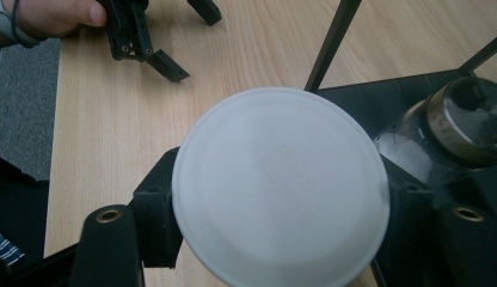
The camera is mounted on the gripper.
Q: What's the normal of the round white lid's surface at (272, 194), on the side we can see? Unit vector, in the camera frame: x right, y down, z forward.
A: x=0.04, y=-0.38, z=-0.92
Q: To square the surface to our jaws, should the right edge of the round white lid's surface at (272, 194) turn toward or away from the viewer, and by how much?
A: turn it 1° toward the viewer
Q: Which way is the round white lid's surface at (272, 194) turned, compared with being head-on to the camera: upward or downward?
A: upward
